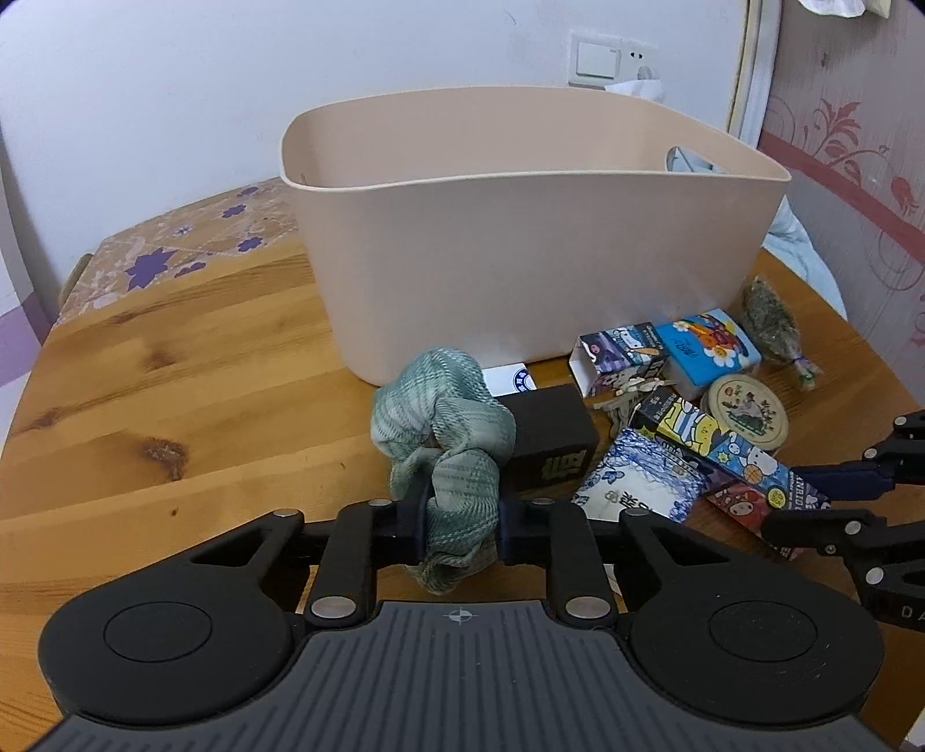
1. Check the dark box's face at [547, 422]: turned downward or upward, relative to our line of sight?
up
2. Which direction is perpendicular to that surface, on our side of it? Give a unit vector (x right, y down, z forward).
(0.00, -0.65, -0.76)
